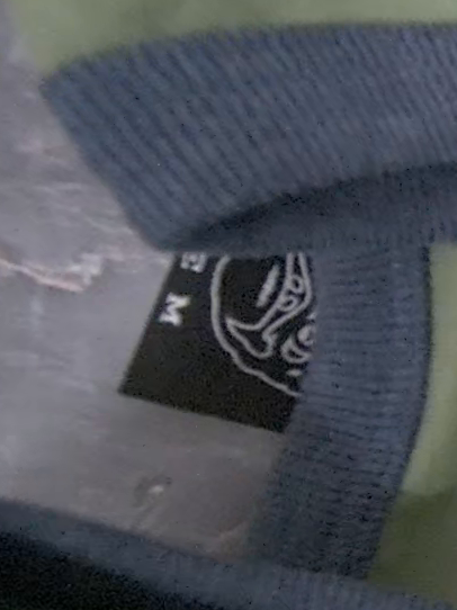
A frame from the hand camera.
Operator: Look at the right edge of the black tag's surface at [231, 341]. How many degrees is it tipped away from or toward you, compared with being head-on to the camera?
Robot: toward me by 25 degrees
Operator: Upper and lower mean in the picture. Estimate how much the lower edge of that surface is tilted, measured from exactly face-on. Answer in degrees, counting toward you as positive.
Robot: 5
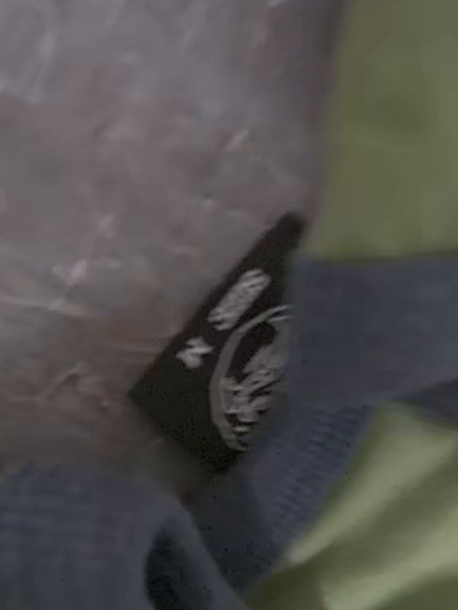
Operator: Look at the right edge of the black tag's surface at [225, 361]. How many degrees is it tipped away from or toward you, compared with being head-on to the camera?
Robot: away from me by 9 degrees
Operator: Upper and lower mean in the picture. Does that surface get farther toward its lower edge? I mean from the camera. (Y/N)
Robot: Y
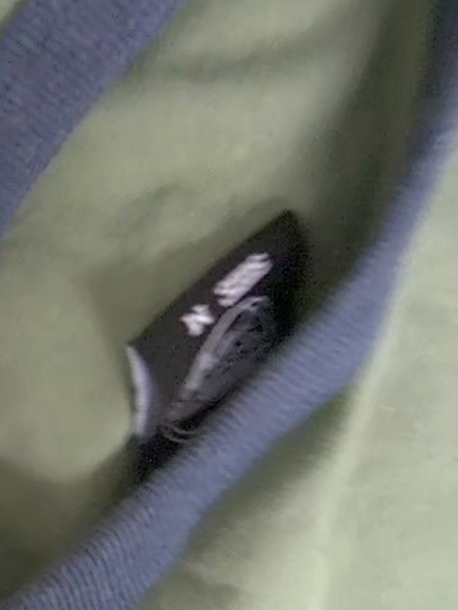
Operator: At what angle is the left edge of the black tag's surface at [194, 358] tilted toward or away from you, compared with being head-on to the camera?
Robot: toward me by 20 degrees
